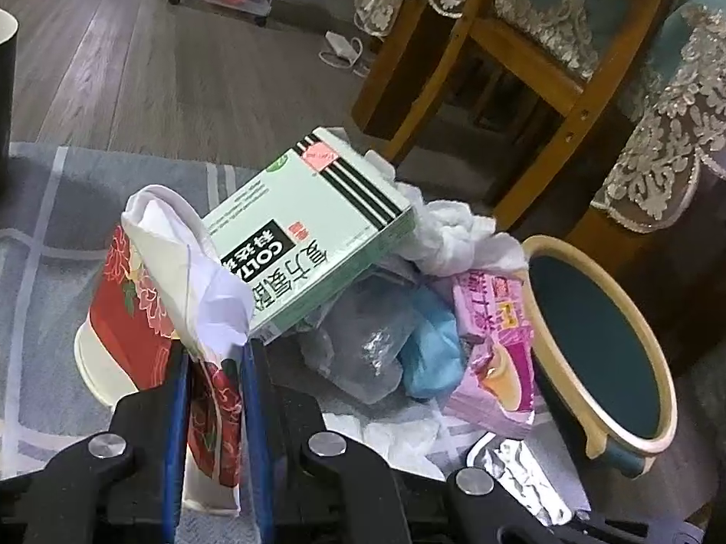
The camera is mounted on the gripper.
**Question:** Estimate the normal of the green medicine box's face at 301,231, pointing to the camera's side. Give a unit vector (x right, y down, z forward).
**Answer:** x=-0.13, y=-0.41, z=-0.90

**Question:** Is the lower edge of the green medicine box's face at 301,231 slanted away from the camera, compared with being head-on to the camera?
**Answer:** No.

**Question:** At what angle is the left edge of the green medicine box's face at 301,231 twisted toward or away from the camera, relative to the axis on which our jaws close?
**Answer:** Away by 24°.

